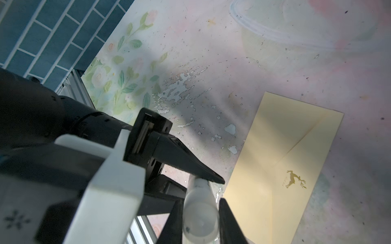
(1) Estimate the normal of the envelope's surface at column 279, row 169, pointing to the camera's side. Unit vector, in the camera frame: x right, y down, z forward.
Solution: [-0.39, -0.19, -0.90]
